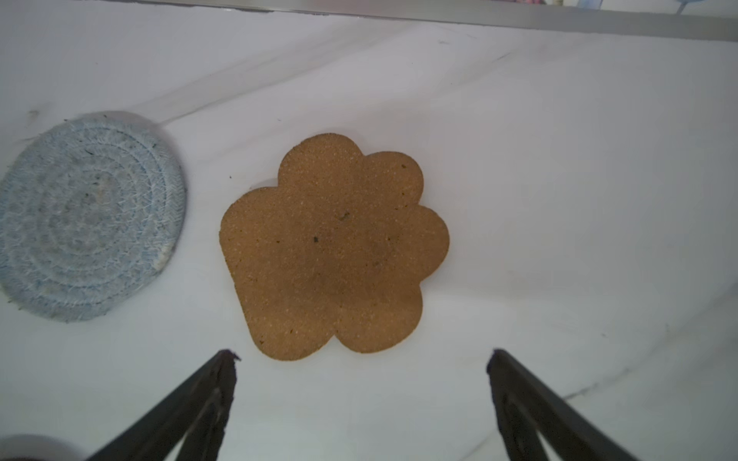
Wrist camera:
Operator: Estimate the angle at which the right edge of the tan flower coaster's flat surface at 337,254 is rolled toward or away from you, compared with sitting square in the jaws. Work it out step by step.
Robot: Normal (right, down, forward): x=0.05, y=-0.09, z=-0.99
Line between the fingertips: x=1.00, y=0.01, z=0.03
Result: 1° away from me
